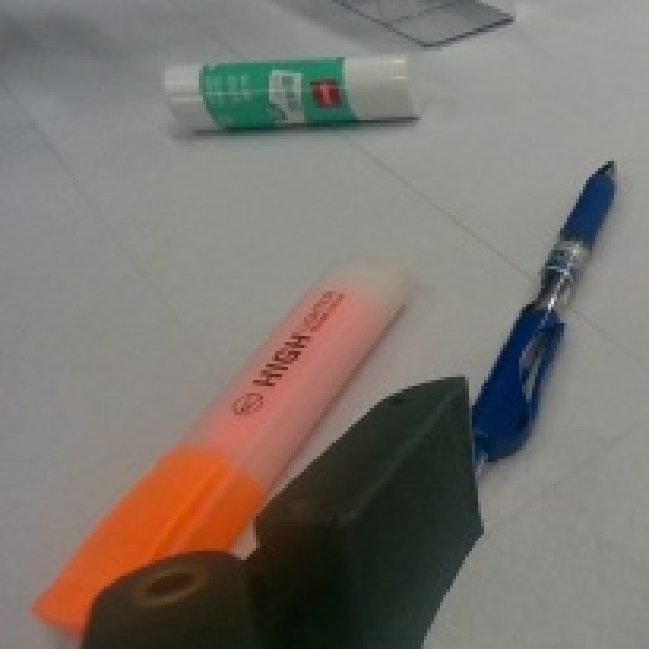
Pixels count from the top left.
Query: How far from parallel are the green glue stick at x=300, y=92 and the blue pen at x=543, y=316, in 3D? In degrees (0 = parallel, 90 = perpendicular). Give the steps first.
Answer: Ends: right x=417, y=84; left x=167, y=100
Axis, left to right (right, down, forward): [0.93, -0.11, -0.35]
Other ends: upper x=609, y=161; lower x=478, y=470
Other axis, lower to upper: [0.45, -0.67, 0.59]
Result: 73°
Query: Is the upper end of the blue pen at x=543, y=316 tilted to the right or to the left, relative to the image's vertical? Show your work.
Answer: Ends: upper x=609, y=161; lower x=478, y=470
Result: right
